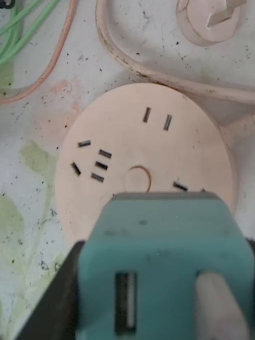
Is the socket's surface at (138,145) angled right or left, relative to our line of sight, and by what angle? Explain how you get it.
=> Normal (right, down, forward): (-0.38, 0.06, -0.92)
Result: 20 deg left.
